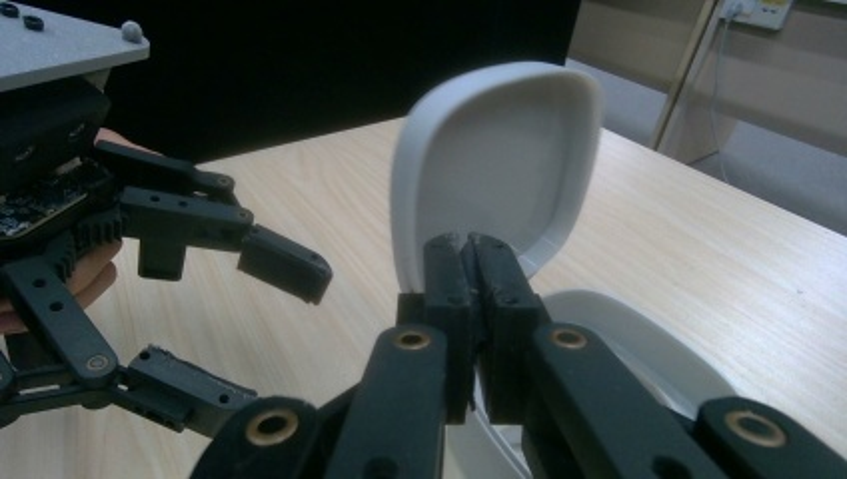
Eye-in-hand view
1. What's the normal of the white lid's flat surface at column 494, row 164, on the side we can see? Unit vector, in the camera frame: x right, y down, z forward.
(0.59, 0.52, -0.61)
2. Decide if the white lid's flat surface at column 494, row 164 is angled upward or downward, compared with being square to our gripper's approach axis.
downward
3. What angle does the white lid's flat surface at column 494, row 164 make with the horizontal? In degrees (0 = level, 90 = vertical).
90°
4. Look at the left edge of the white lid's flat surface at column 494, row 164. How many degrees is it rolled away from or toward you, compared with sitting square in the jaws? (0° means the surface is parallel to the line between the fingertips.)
36° toward me
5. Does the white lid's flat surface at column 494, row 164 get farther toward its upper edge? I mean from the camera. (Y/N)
N
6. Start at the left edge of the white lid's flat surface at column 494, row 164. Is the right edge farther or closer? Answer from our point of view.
farther
